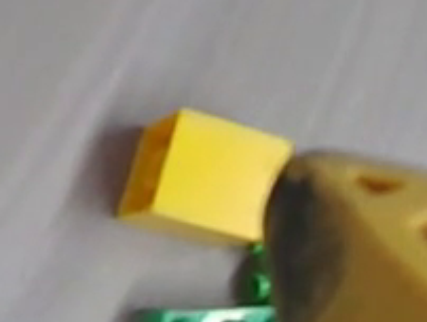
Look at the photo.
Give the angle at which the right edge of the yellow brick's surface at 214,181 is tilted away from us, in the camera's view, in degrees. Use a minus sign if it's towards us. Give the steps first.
Normal (right, down, forward): x=0.41, y=-0.09, z=-0.91
Result: 25
